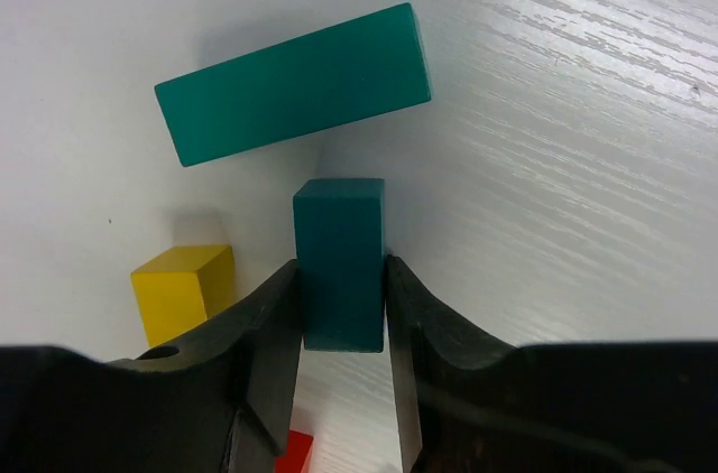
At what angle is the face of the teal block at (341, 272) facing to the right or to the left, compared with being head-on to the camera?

To the left by 8 degrees.

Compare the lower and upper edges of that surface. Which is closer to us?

The upper edge.

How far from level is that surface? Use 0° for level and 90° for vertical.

6 degrees.

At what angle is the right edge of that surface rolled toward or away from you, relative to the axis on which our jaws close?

Toward me by 5 degrees.

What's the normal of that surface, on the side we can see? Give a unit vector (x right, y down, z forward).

(-0.10, 0.27, -0.96)

